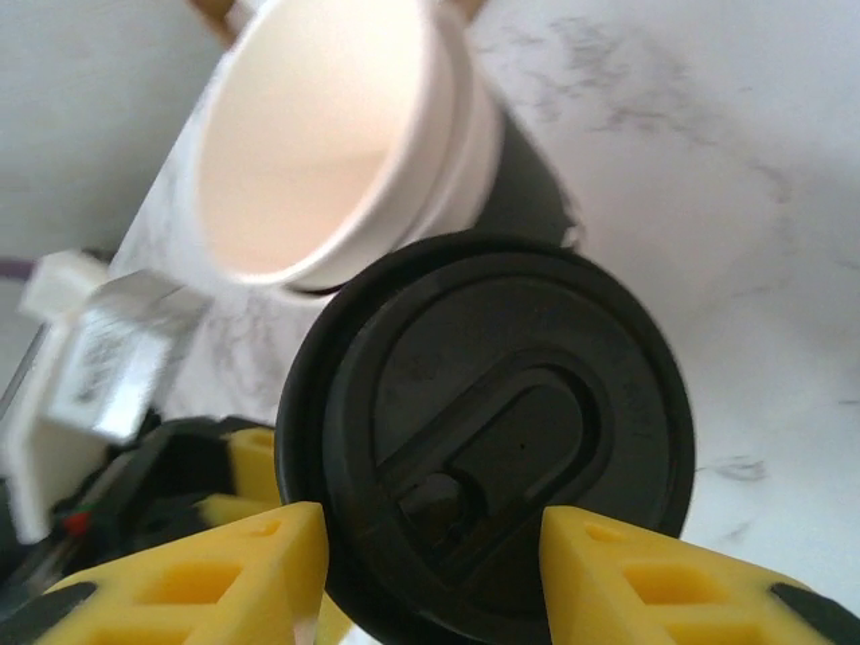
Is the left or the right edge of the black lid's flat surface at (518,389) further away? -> the right edge
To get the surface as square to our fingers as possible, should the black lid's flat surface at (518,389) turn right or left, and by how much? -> turn it 16° left
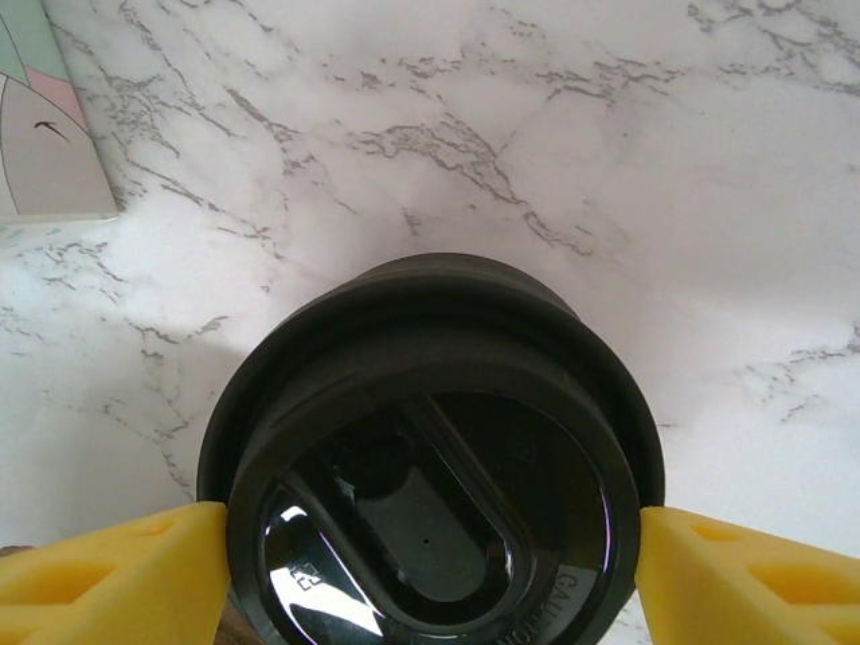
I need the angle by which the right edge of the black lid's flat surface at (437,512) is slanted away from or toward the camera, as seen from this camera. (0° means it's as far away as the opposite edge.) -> 5° away from the camera
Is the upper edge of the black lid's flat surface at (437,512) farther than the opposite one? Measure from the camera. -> no
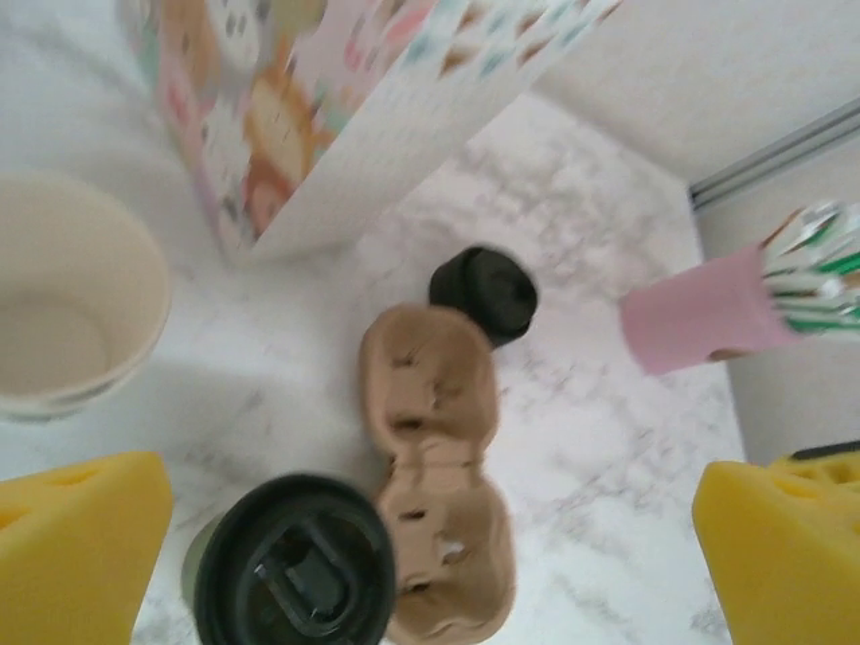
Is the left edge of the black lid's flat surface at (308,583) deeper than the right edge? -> no
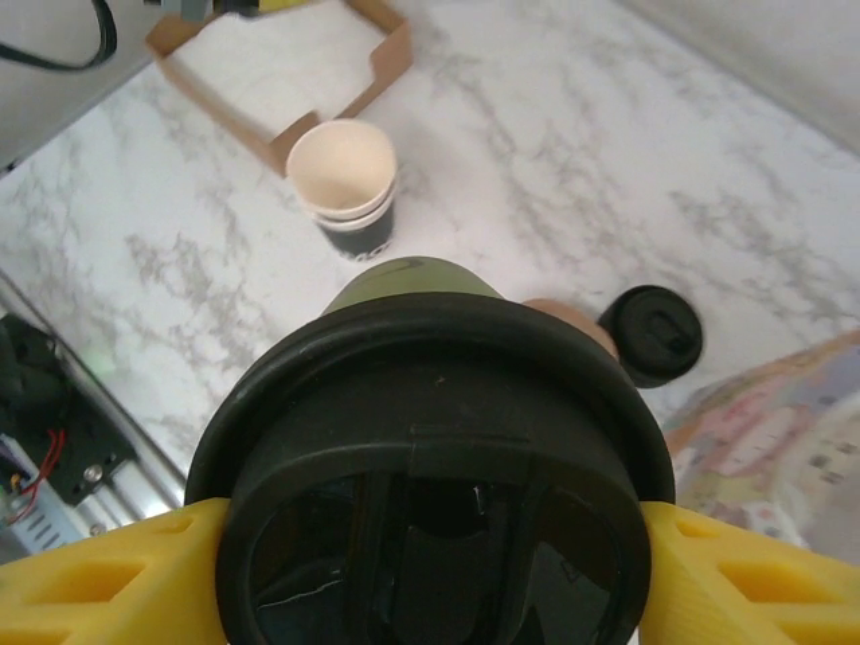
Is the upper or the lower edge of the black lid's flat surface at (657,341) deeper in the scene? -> the upper edge
